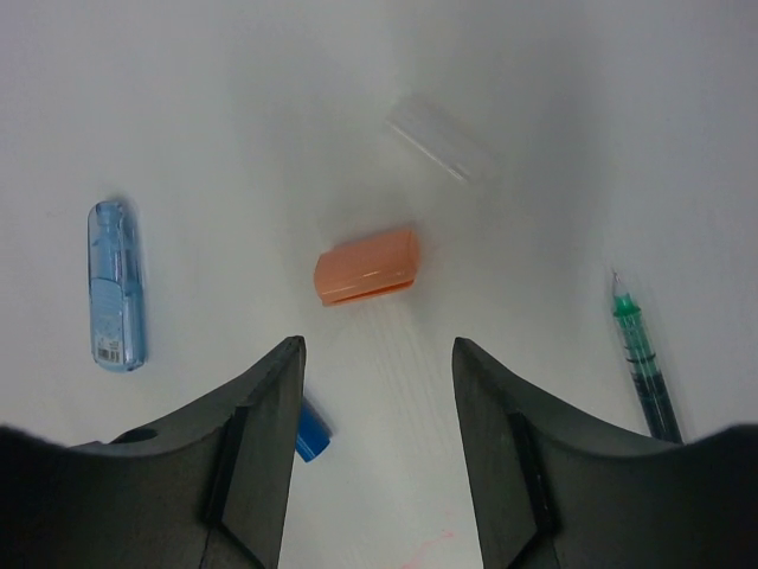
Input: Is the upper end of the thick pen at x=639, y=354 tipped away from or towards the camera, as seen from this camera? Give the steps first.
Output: Ends: upper x=613, y=272; lower x=667, y=444
Axis, lower to upper (right, down, forward): [-0.34, -0.94, -0.07]
Result: towards
